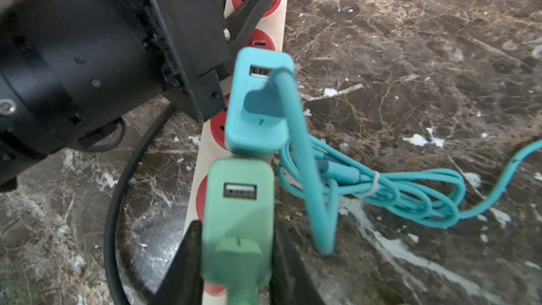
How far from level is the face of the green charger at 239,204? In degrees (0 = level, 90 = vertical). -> 8 degrees
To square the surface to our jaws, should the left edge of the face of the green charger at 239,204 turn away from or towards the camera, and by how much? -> 0 degrees
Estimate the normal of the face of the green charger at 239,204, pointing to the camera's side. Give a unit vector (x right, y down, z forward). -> [0.16, -0.11, -0.98]
